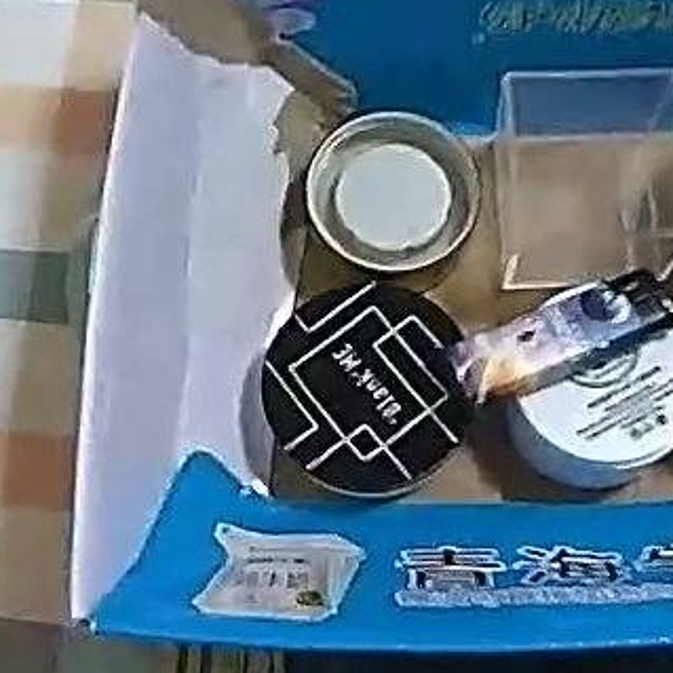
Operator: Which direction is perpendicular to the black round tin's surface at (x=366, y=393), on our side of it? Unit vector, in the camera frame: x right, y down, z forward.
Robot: x=-0.05, y=-0.27, z=-0.96
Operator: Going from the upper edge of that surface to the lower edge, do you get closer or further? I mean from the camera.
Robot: closer
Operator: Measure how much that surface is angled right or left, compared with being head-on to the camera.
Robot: 2° left
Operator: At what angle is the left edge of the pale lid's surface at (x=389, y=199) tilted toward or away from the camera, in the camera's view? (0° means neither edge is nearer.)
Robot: 0°
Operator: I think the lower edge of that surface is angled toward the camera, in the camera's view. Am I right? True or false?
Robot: true
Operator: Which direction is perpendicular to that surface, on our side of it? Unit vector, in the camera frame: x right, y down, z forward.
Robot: x=-0.03, y=-0.29, z=-0.96
